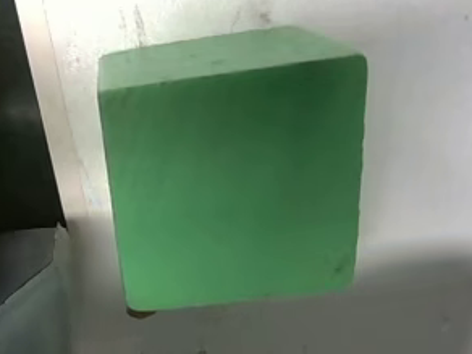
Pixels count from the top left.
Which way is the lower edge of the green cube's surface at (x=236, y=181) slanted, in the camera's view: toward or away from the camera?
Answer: away
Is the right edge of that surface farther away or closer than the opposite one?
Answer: farther away
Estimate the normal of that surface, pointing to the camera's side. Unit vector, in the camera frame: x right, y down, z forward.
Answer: [0.18, 0.29, -0.94]
